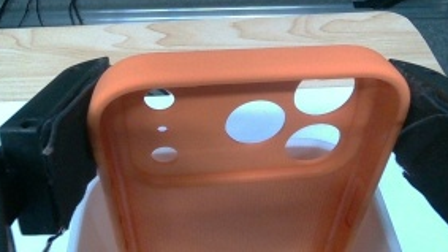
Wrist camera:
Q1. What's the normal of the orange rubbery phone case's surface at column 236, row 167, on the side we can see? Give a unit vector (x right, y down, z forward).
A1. x=0.10, y=0.63, z=-0.77

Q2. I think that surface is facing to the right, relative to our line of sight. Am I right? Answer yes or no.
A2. yes

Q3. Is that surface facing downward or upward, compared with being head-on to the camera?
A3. downward

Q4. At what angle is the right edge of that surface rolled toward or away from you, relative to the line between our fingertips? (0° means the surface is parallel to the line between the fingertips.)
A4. 3 degrees away from me

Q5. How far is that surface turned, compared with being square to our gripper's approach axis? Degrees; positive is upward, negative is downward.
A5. -11

